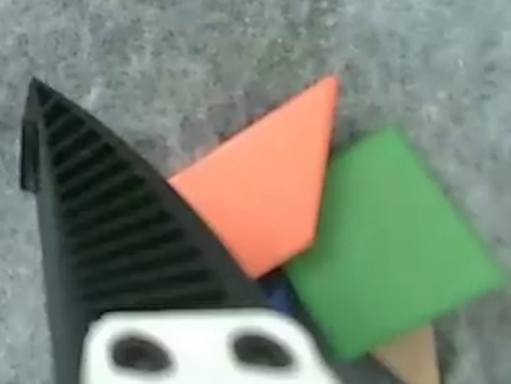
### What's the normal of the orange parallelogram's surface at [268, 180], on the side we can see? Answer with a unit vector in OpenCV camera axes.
[-0.10, -0.11, -0.99]

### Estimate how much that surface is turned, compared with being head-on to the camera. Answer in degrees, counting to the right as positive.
-5

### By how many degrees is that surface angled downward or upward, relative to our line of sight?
7° up.

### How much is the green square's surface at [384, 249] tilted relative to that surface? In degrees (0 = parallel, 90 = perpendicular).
6°.

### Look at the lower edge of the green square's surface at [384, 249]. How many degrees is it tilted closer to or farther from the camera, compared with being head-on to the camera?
3° closer.

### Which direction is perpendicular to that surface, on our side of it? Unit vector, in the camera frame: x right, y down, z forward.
[0.01, -0.11, -0.99]

